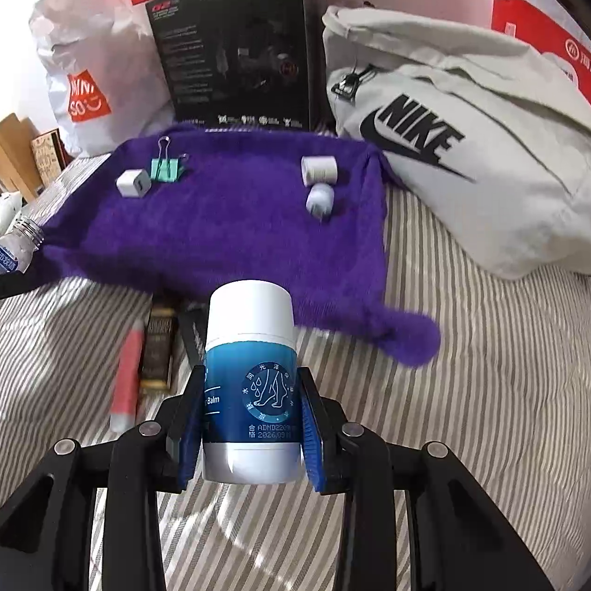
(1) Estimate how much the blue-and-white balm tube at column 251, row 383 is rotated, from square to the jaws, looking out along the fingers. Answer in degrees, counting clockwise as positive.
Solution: -2
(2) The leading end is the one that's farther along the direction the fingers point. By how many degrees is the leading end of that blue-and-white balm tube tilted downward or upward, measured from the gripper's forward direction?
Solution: up by 50 deg
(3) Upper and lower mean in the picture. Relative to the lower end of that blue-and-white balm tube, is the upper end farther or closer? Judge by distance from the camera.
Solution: farther
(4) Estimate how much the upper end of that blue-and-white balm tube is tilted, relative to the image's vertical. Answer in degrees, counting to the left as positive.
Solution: 1
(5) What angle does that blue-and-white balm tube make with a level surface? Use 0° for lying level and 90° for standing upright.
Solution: 7 deg
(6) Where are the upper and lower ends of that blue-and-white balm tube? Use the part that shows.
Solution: column 249, row 280 and column 253, row 484
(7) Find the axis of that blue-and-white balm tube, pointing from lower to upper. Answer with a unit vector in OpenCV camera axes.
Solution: [-0.08, -0.90, 0.43]
